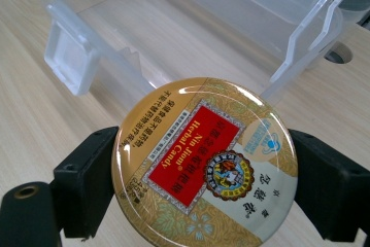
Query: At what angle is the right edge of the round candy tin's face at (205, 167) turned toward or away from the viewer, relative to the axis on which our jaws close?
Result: 3 degrees toward
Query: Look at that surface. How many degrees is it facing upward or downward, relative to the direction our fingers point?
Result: 38 degrees up
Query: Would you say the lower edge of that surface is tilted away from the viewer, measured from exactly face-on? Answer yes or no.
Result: no
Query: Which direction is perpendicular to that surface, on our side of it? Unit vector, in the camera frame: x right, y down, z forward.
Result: [0.00, -0.35, -0.94]
